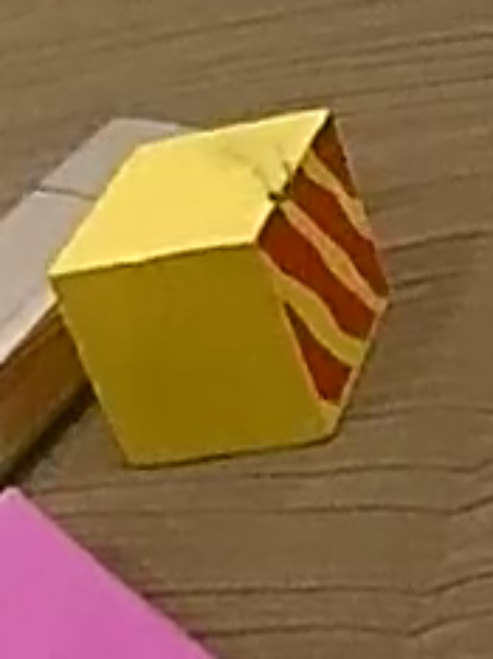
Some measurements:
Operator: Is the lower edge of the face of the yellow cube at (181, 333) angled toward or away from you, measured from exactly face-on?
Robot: Away.
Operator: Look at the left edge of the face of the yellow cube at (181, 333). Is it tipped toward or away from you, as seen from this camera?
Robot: Away.
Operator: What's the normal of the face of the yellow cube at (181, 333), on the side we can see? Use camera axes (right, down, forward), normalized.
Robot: x=-0.38, y=0.51, z=-0.77
